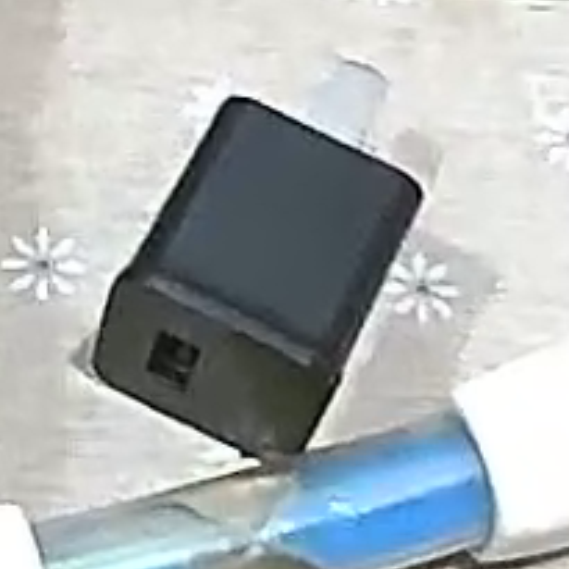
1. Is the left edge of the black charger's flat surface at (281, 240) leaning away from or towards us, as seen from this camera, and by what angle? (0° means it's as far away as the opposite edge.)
10° towards
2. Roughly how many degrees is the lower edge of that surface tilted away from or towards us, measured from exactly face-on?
24° towards
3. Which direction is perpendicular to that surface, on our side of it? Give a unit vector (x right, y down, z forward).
(0.16, -0.38, -0.91)
